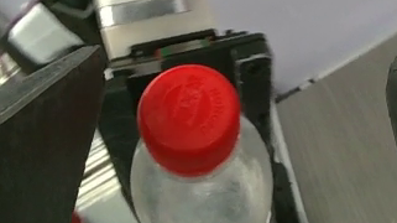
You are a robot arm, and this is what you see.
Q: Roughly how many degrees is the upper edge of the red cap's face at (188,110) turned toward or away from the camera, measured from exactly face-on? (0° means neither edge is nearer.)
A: away from the camera by 22 degrees
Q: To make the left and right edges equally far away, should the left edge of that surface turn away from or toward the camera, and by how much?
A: turn it toward the camera by 7 degrees
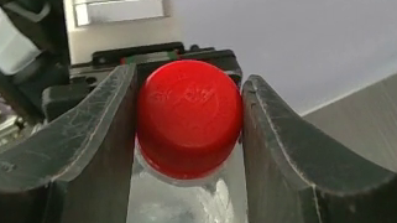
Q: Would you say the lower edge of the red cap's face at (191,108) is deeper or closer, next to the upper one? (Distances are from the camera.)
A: closer
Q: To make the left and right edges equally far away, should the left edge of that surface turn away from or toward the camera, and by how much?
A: turn it away from the camera by 2 degrees
